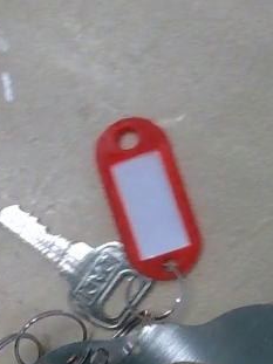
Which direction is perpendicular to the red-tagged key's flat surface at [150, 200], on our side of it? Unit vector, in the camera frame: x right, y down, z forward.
(-0.07, -0.19, -0.98)

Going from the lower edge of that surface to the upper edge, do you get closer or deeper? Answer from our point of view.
Deeper

